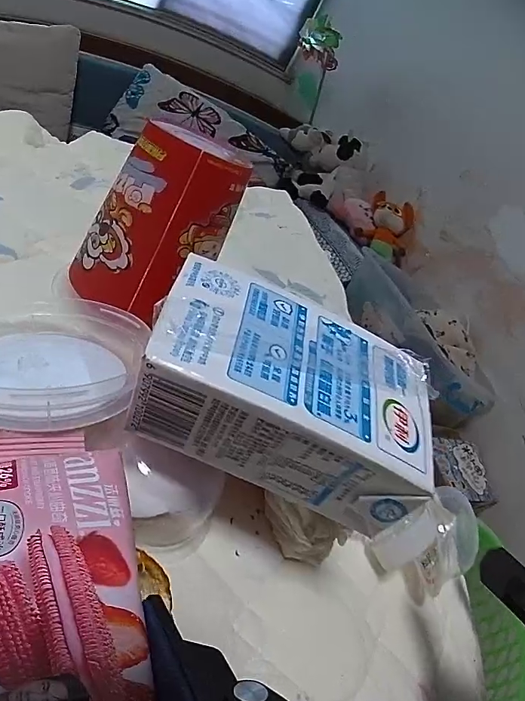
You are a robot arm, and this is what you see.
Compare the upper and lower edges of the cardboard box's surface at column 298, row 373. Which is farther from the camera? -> The upper edge
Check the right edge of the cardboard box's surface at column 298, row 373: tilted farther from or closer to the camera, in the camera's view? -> Farther from the camera
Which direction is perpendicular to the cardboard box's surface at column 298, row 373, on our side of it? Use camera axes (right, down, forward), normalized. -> x=0.36, y=-0.66, z=-0.66
